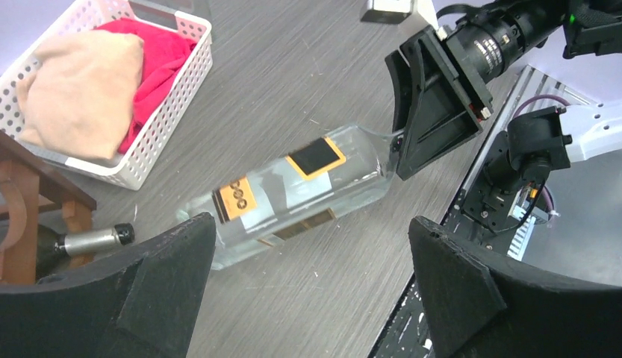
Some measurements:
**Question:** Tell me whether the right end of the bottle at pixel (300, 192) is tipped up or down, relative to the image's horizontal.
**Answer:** up

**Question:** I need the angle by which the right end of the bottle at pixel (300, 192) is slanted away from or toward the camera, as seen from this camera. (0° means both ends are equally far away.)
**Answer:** toward by 3°

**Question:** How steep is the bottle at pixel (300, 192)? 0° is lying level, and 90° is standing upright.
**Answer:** 17°

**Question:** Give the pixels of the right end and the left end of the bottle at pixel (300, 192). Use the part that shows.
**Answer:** (405, 139) and (191, 247)

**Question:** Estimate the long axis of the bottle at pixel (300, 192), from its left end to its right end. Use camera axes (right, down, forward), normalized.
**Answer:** x=0.89, y=-0.45, z=0.00

